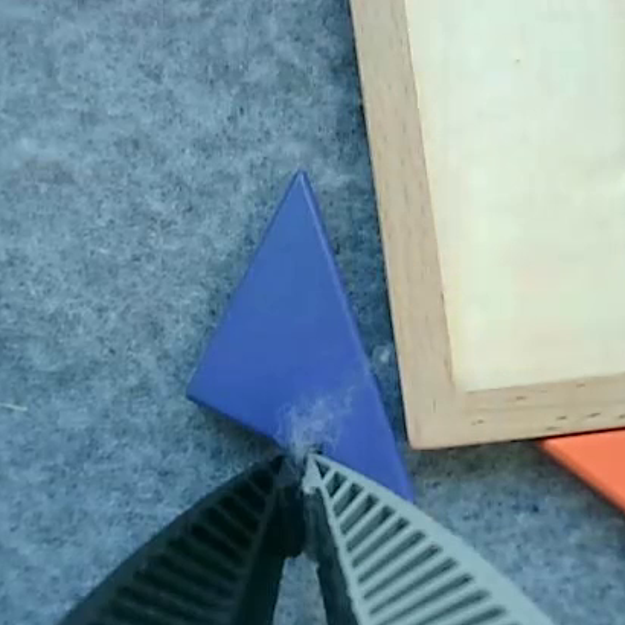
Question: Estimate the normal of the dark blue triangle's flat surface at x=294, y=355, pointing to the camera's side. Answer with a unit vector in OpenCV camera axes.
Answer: x=-0.09, y=-0.16, z=-0.98

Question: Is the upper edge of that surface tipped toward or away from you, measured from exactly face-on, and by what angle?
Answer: away from me by 5°

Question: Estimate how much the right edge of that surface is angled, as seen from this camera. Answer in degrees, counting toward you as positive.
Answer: 7

